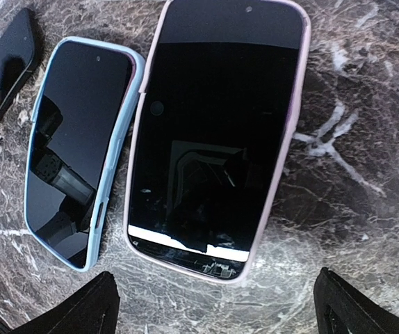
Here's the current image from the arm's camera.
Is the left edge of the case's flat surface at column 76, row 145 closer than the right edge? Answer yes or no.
No
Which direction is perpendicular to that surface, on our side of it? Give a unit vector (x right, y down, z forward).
x=-0.26, y=0.14, z=-0.96
